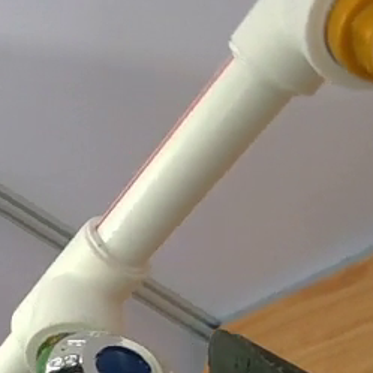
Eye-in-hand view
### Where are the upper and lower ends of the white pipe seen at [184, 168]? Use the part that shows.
[264, 72] and [110, 255]

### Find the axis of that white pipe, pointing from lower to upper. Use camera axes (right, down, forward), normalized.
[0.61, -0.72, -0.34]

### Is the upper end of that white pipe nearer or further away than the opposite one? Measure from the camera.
Nearer.

